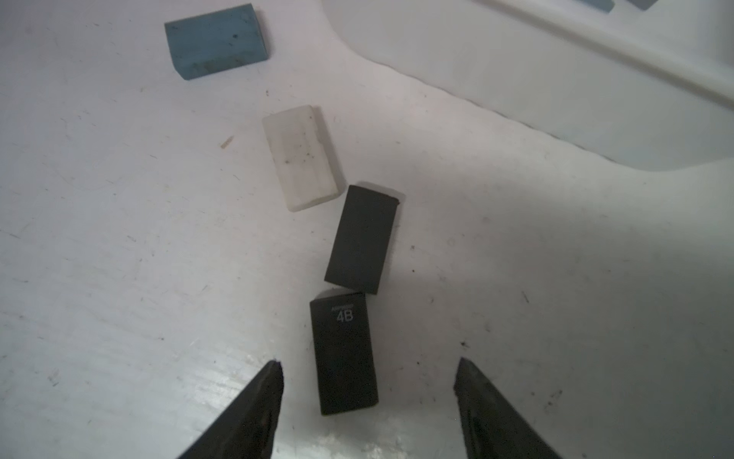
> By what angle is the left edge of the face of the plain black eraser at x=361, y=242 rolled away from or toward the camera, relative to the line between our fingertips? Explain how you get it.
Normal (right, down, forward): (0.08, -0.13, -0.99)
Line between the fingertips: (1.00, 0.01, -0.01)
Result: 5 deg toward the camera
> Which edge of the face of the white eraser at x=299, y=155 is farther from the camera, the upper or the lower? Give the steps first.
Normal (right, down, forward): (0.05, -0.14, -0.99)
Result: the upper edge
